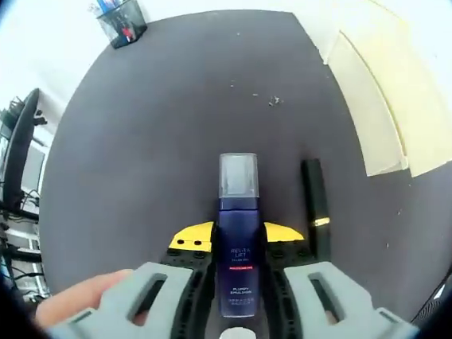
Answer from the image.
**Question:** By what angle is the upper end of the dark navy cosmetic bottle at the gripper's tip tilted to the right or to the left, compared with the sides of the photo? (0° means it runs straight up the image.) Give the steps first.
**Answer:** Ends: upper (x=240, y=153); lower (x=236, y=317)
Result: 1 degree to the right

